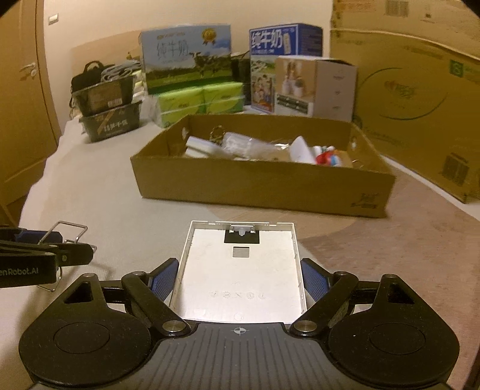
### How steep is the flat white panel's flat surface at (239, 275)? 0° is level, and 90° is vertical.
4°

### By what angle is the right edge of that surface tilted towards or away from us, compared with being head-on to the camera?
Towards by 1°

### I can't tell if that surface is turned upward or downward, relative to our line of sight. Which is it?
Up

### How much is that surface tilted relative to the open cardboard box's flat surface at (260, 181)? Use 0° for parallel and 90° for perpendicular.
87°

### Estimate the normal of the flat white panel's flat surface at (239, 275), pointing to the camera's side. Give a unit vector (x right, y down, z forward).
(-0.02, -0.78, -0.63)

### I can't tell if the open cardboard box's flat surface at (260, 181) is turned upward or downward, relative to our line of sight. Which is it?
Down

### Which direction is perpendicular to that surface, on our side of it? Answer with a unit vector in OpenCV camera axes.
(-0.17, 0.57, -0.80)

